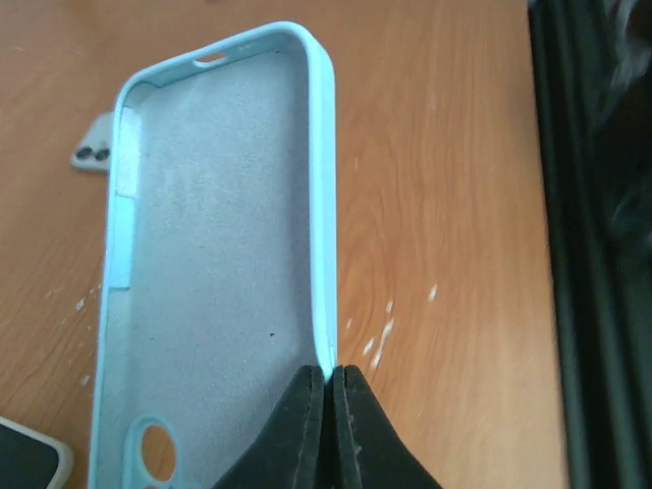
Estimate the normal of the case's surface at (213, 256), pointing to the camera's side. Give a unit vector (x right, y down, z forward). (-0.42, -0.11, -0.90)
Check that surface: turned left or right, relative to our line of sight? left
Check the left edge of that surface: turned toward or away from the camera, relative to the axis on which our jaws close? away
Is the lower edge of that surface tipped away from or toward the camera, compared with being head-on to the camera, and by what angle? toward by 6 degrees
